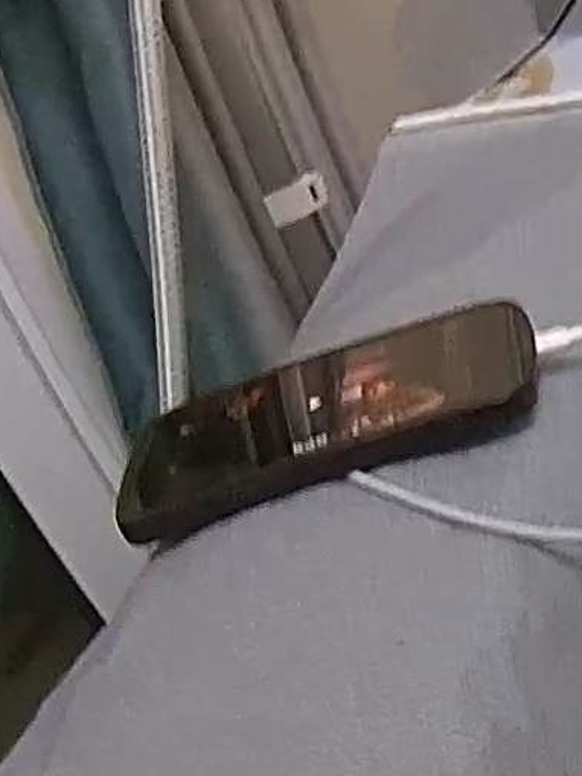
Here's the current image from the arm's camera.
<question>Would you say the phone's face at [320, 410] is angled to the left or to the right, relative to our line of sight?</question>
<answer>left</answer>
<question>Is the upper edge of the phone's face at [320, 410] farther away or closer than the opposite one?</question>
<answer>farther away</answer>
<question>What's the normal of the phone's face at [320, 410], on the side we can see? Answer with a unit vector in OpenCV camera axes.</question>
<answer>x=-0.35, y=-0.81, z=-0.47</answer>
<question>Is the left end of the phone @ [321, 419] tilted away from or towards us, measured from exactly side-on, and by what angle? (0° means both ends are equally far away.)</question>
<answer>11 deg away</answer>
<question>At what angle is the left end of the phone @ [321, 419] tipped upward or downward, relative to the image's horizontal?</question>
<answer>20 deg down</answer>
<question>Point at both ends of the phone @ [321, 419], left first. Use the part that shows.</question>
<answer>[111, 503] and [538, 348]</answer>
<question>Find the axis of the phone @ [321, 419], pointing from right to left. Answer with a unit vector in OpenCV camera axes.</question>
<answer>x=-0.94, y=0.29, z=0.19</answer>
